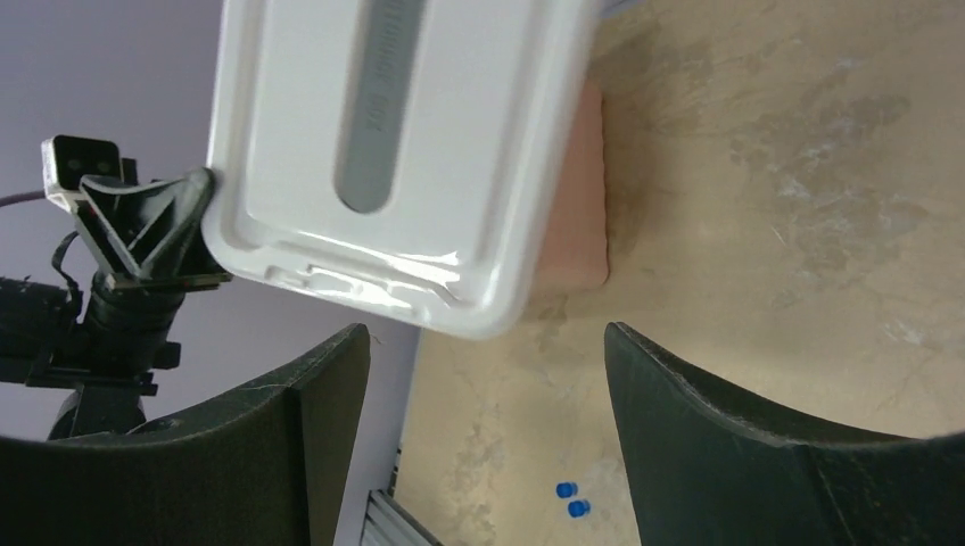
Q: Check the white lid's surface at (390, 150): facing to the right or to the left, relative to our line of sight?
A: Left.
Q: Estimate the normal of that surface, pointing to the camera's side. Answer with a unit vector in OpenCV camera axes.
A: (-0.14, 0.13, -0.98)
